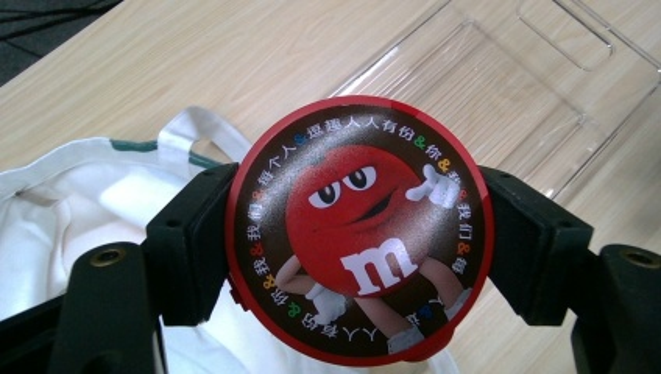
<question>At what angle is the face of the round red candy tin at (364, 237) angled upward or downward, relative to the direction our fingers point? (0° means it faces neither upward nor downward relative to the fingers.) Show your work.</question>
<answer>Normal (right, down, forward): x=0.00, y=-0.06, z=-1.00
Fingers: x=0.00, y=-0.30, z=0.95
Result: Up by 21 degrees.</answer>
